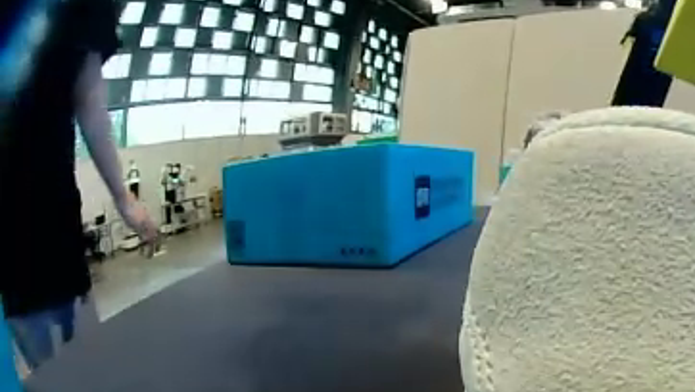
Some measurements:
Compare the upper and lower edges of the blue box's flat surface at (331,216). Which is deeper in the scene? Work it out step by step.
Normal (right, down, forward): [-0.53, 0.11, -0.84]
Result: the lower edge
